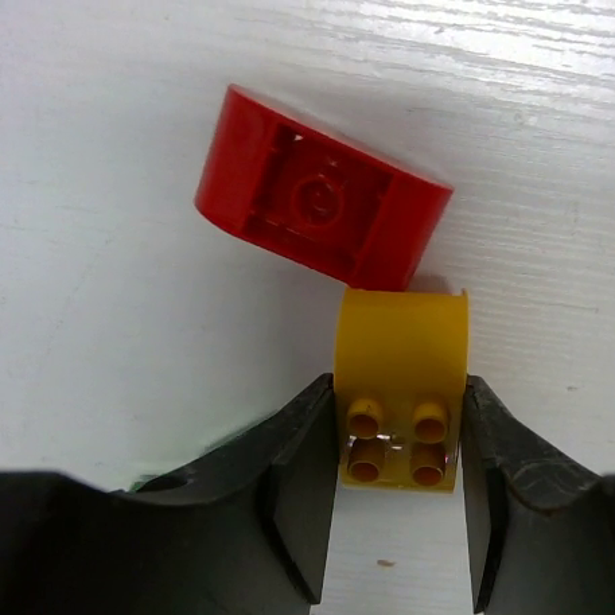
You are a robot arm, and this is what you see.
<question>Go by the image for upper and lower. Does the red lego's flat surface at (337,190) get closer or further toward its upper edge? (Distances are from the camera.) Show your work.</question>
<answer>Normal (right, down, forward): x=-0.12, y=0.39, z=-0.91
Result: Closer.</answer>
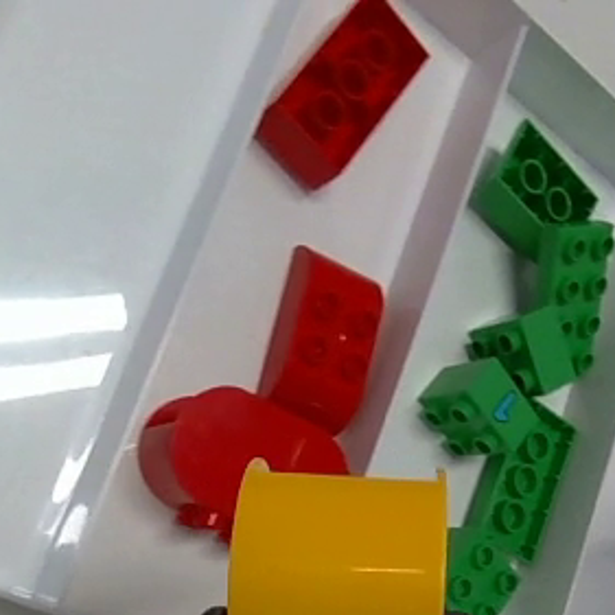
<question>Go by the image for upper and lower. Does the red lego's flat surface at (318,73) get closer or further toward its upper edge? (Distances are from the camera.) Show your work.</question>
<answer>Normal (right, down, forward): x=0.47, y=-0.17, z=-0.86
Result: Further.</answer>
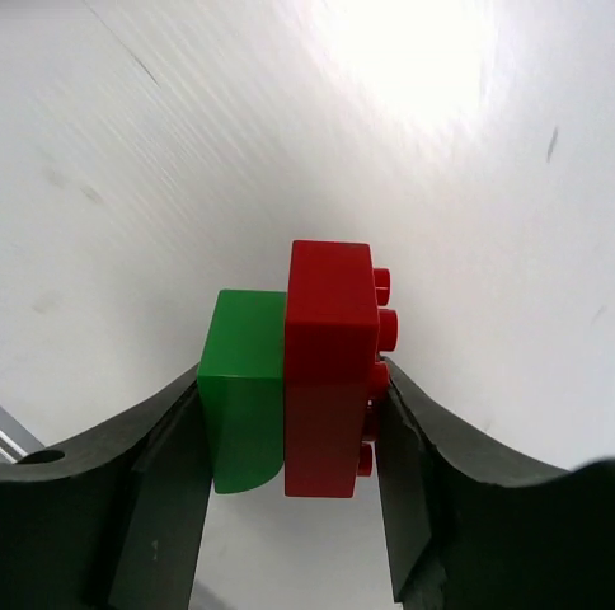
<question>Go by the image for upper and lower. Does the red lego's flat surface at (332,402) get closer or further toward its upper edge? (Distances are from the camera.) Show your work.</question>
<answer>Normal (right, down, forward): x=-0.03, y=0.57, z=-0.82
Result: Closer.</answer>
